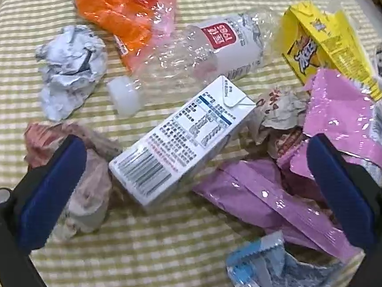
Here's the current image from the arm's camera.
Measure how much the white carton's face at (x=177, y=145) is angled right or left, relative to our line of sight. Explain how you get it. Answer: Normal (right, down, forward): [0.11, -0.36, -0.93]
Result: Right by 4°
